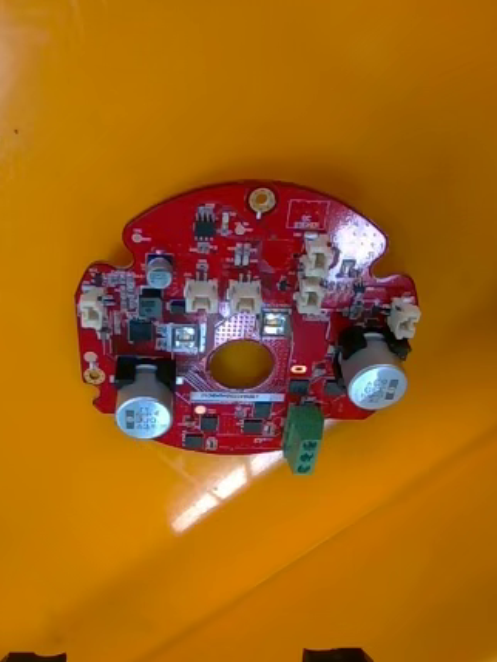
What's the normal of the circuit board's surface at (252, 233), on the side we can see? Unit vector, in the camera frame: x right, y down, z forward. x=0.09, y=0.59, z=-0.80
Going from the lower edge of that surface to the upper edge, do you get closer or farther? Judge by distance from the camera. Closer.
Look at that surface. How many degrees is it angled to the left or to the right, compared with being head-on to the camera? Right by 6°.
